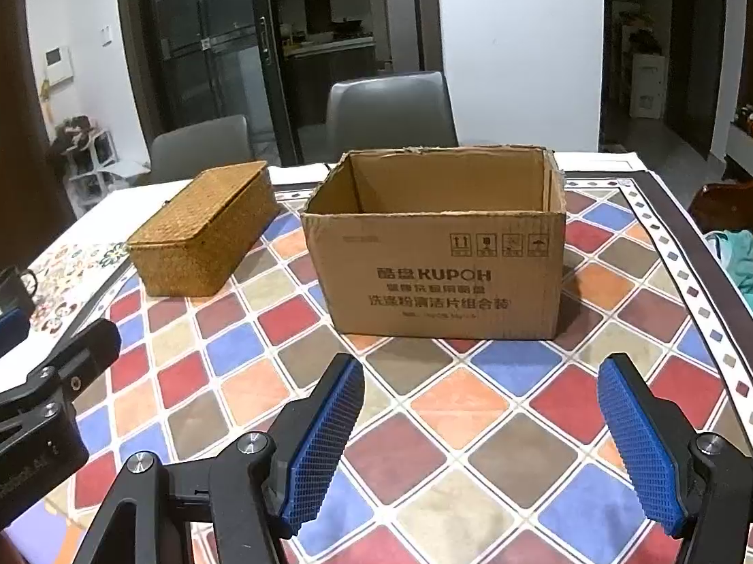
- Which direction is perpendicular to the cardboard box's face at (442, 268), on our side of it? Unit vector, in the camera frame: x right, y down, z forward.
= [-0.26, 0.64, -0.72]
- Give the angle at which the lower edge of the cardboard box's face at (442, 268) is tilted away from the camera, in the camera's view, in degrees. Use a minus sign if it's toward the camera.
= 39
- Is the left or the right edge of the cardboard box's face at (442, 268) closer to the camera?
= right
